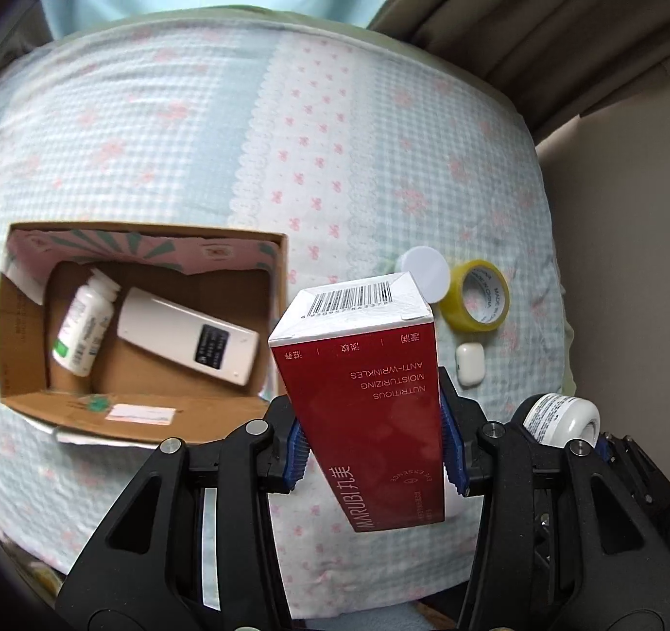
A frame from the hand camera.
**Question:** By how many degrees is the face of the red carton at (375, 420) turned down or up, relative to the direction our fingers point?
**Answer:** down by 5 degrees

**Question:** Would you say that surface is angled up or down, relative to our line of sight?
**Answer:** down

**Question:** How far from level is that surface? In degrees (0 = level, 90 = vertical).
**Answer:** 37 degrees

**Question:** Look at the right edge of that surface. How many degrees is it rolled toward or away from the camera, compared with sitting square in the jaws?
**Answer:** toward the camera by 1 degree

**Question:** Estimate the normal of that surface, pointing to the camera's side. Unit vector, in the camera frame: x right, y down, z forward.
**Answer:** x=-0.13, y=0.39, z=-0.91

